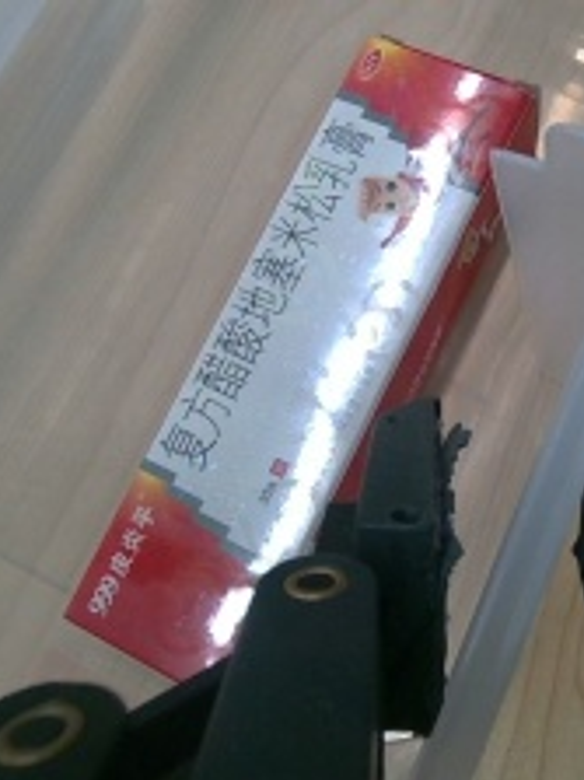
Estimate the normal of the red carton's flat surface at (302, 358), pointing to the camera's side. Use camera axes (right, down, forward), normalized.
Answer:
[-0.31, -0.23, -0.92]
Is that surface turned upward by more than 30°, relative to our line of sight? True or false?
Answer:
false
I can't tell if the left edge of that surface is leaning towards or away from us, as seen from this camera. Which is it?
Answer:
away
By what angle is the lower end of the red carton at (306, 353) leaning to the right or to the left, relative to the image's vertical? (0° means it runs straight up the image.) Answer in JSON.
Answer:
{"direction": "left", "degrees": 30}
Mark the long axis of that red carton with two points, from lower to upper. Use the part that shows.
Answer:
(130, 656) and (481, 55)
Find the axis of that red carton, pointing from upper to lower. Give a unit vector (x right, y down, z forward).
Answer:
[-0.50, 0.87, -0.06]
